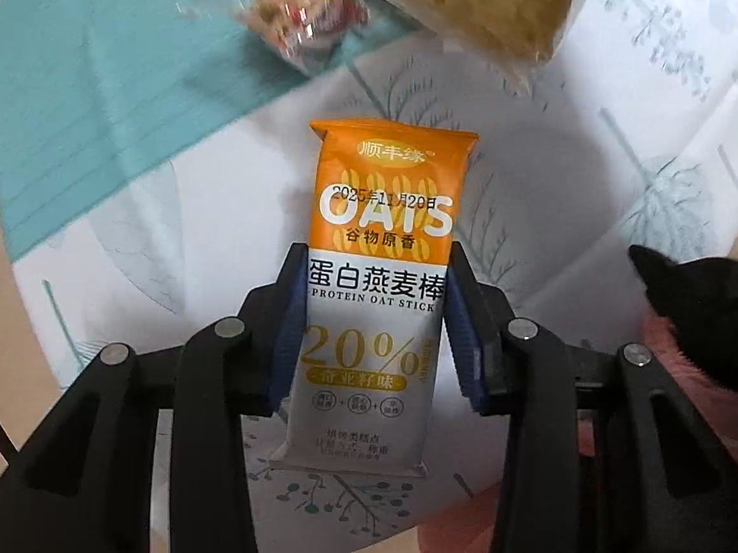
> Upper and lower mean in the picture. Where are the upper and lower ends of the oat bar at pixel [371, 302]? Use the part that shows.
[388, 120] and [352, 481]
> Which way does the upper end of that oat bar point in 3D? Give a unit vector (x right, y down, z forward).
x=0.09, y=-0.99, z=-0.13
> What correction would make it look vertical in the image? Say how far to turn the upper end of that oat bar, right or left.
Turn it 6 degrees left.
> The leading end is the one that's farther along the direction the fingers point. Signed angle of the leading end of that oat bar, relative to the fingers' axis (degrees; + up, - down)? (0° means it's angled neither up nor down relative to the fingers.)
65
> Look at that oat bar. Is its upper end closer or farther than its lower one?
Closer.
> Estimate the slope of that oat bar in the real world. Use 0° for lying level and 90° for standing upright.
5 degrees.
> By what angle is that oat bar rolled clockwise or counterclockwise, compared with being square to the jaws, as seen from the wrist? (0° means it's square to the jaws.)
6 degrees clockwise.
